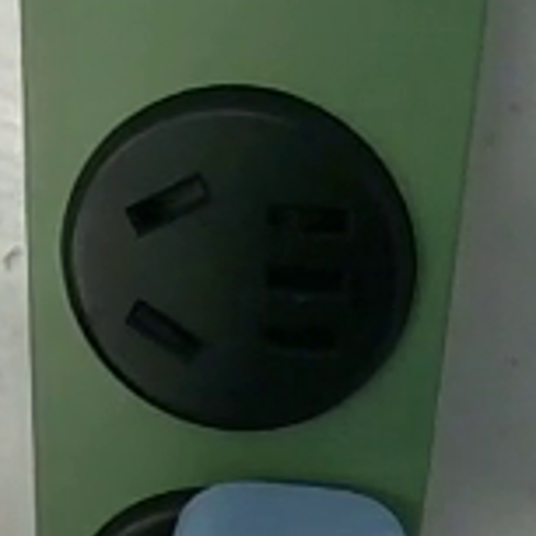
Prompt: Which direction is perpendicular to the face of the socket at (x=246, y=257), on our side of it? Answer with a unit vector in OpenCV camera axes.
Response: [-0.12, 0.26, -0.96]

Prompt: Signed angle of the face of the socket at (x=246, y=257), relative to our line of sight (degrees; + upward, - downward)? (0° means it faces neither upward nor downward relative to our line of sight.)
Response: -15

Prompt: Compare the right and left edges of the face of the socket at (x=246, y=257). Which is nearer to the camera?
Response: Right

